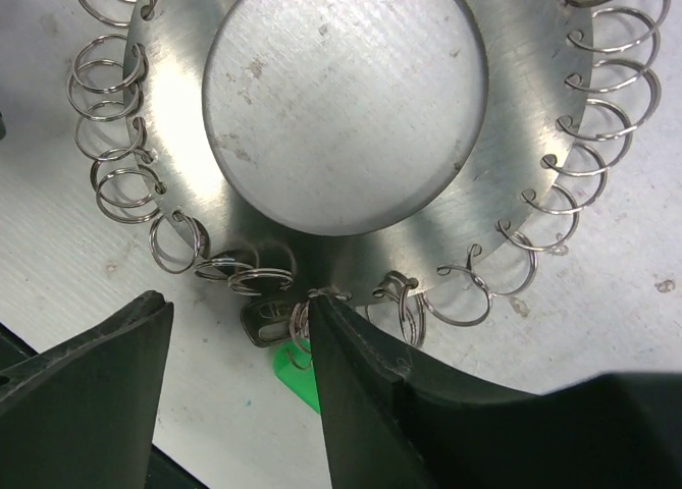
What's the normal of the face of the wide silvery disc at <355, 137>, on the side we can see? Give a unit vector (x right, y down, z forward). (0.05, 0.35, -0.94)
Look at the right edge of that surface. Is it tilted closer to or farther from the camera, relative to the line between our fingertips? closer to the camera
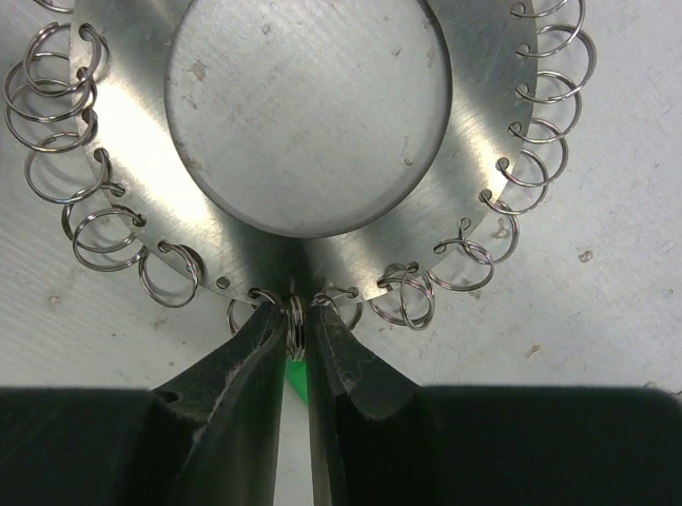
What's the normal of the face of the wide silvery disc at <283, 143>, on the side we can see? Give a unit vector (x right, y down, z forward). (0.18, 0.35, -0.92)
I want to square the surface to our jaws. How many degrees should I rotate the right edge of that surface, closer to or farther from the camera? turn it closer to the camera by 6°
